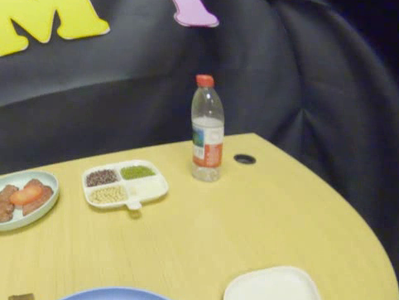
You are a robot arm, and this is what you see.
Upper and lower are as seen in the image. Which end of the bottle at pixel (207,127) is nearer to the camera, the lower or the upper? the upper end
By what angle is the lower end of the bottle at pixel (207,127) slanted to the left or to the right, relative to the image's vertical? 1° to the right
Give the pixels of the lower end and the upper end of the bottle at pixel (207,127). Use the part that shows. (205,181) and (203,74)
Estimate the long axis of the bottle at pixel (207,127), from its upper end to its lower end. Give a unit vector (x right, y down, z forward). [-0.07, 0.97, 0.23]
